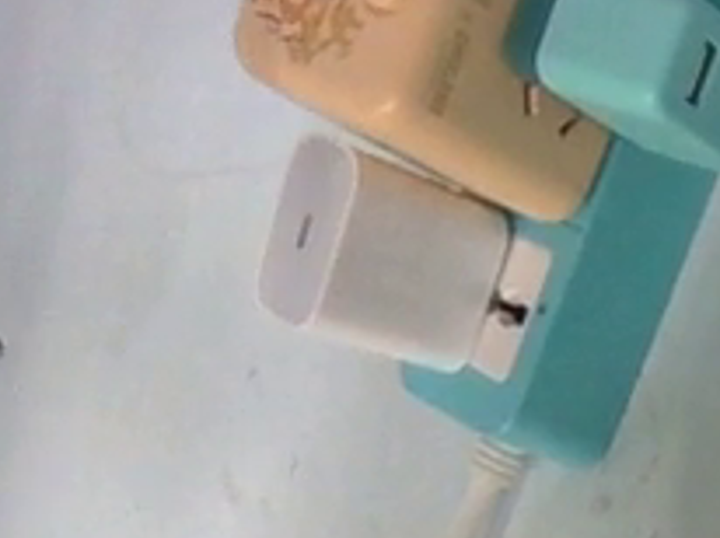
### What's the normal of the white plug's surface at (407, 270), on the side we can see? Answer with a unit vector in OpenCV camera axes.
(0.44, 0.26, -0.86)

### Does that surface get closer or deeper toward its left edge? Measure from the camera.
closer

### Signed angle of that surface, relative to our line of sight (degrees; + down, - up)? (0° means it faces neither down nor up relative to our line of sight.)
17

